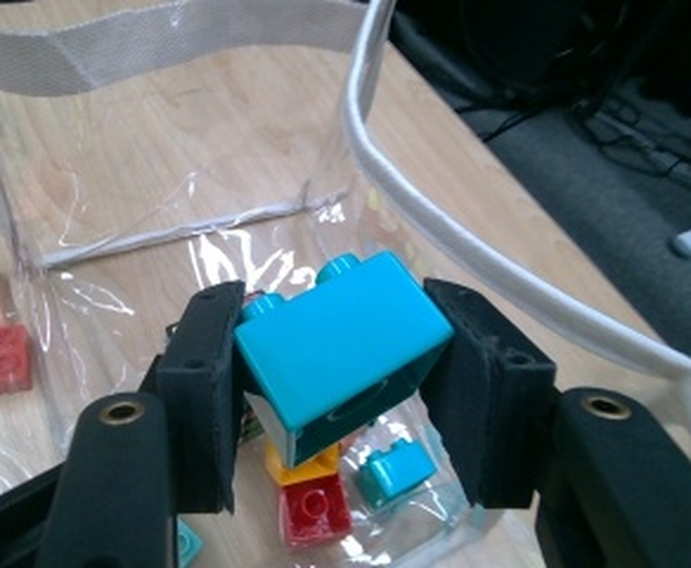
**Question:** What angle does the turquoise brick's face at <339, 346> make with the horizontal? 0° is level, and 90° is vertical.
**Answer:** 11°

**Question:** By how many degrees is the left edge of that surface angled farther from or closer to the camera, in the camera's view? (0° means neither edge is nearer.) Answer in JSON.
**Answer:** {"direction": "closer", "degrees": 6}

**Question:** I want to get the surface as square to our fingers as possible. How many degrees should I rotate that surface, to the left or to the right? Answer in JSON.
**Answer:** {"turn": "none", "degrees": 0}

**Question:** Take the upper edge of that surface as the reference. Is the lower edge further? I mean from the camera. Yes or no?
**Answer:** No

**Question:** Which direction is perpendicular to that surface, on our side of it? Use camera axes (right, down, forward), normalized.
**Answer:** [0.11, -0.46, -0.88]

